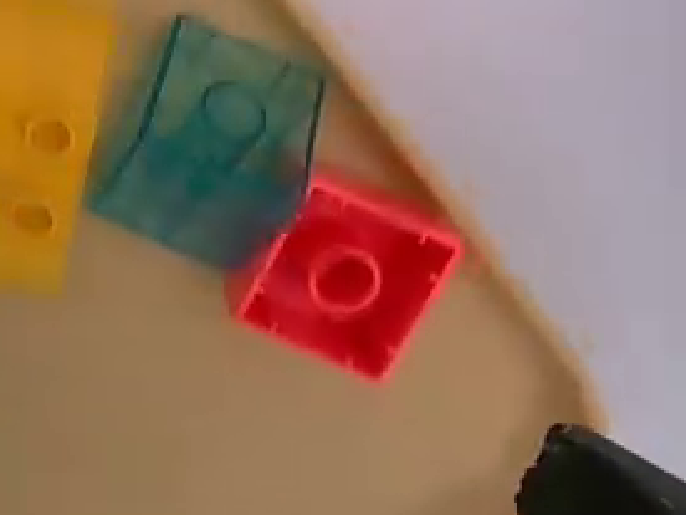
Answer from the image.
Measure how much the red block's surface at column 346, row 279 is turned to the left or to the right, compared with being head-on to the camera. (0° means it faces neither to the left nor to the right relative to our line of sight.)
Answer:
11 degrees to the right
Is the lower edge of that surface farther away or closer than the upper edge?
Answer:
Farther away
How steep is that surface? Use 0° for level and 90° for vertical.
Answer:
3 degrees
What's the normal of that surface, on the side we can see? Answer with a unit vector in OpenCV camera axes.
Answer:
(0.17, 0.36, -0.92)
